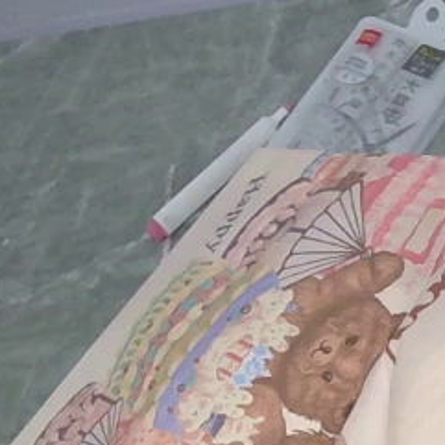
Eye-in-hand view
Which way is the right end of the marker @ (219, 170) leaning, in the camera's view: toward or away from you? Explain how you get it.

Ends: right (289, 104); left (151, 236)
Axis, left to right (right, down, forward): [0.69, -0.67, 0.26]
Result: Away from me.

